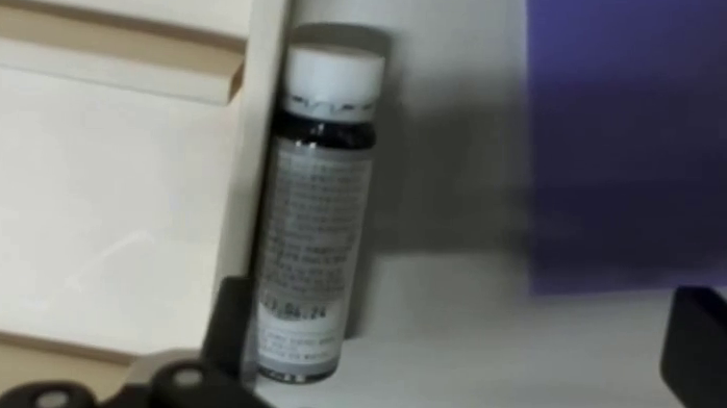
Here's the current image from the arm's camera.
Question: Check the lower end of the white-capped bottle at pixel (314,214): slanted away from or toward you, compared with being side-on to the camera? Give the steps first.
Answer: Ends: lower (295,383); upper (334,45)
Axis, upper to lower (right, down, forward): (-0.13, 0.96, 0.26)
Result: away

